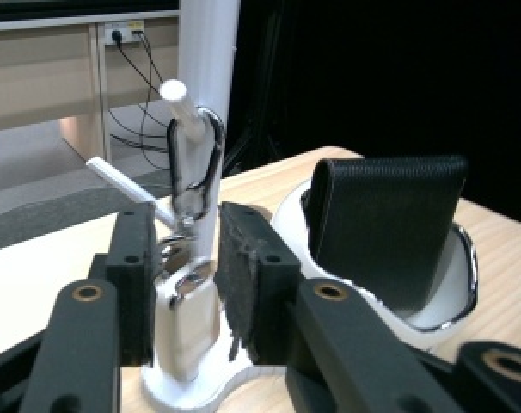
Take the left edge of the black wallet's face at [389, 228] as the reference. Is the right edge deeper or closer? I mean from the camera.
Deeper.
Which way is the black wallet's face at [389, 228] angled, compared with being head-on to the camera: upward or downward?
Down.
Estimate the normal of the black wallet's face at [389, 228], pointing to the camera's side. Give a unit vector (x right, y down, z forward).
[0.34, 0.33, -0.88]
